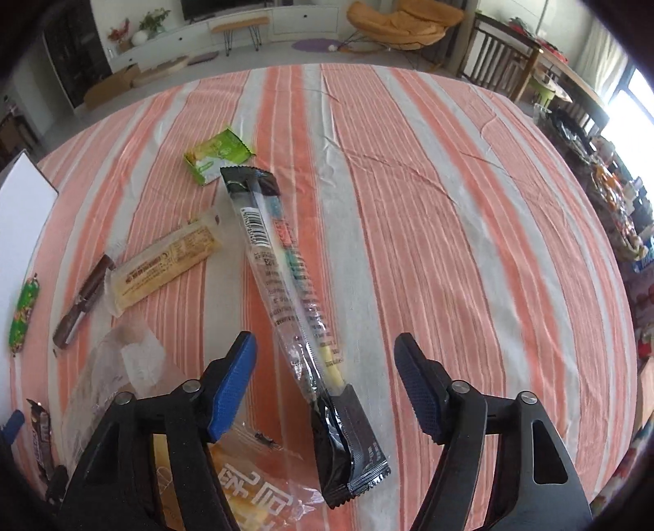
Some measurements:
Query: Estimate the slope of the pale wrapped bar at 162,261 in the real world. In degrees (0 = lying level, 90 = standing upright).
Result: 4°
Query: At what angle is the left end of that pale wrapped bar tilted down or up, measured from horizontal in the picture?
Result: 33° down
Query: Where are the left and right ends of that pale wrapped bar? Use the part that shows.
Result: 105,301 and 222,224
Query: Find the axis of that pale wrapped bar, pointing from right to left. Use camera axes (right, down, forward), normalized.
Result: x=-0.80, y=0.50, z=-0.34
